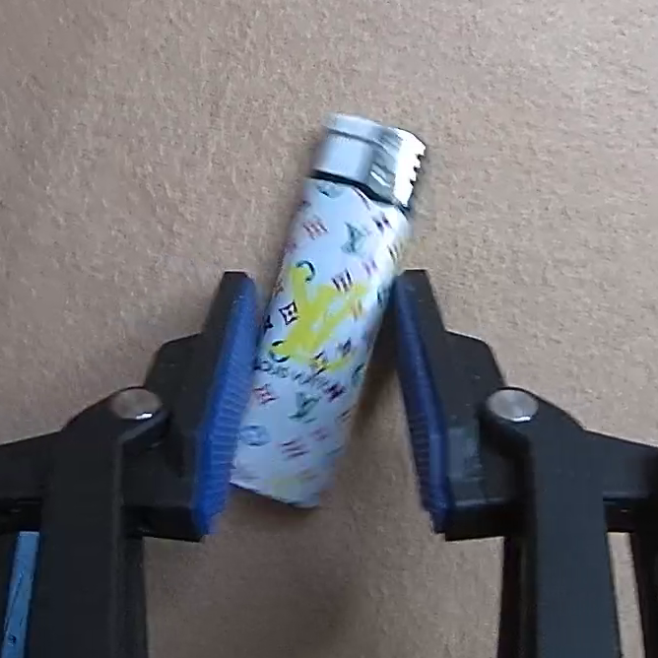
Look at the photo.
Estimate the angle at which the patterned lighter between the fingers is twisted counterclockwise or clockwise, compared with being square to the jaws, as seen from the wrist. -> Clockwise by 19°
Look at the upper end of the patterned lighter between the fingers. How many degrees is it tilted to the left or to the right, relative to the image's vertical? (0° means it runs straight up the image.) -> To the right by 16°
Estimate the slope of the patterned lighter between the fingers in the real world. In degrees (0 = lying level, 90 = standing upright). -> 2°
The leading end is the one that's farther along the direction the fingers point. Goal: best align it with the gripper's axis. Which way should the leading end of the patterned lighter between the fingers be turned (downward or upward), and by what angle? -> Turn it downward by 58°
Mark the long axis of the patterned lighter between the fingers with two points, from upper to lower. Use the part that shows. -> <381, 123> and <271, 501>
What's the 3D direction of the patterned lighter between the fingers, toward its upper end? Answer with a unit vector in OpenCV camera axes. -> x=0.27, y=-0.96, z=-0.01
